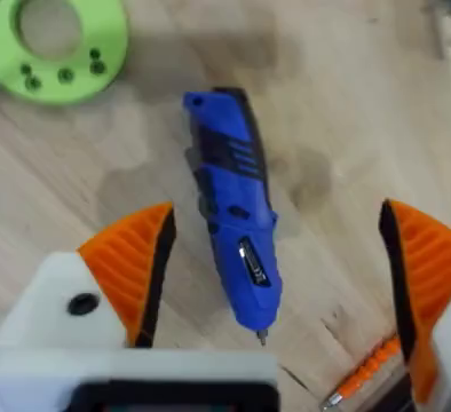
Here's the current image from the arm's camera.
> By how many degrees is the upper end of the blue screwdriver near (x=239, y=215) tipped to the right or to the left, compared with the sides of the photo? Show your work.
Ends: upper (x=217, y=88); lower (x=262, y=345)
Result: 10 deg to the left
